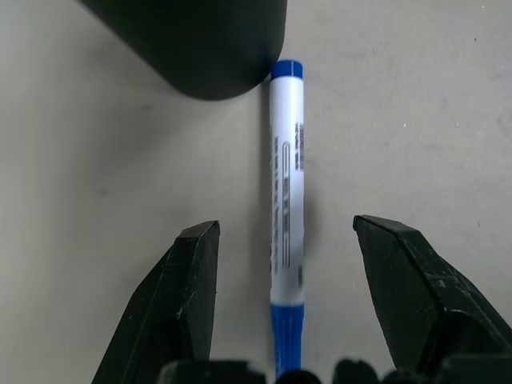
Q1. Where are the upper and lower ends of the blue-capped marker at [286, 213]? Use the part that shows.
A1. [286, 60] and [286, 376]

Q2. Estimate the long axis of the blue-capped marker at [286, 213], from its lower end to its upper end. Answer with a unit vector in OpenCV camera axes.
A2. [0.00, -1.00, 0.06]

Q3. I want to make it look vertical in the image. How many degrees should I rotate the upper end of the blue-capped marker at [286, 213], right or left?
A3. 0°

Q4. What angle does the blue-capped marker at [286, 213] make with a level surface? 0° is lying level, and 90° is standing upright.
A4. 1°

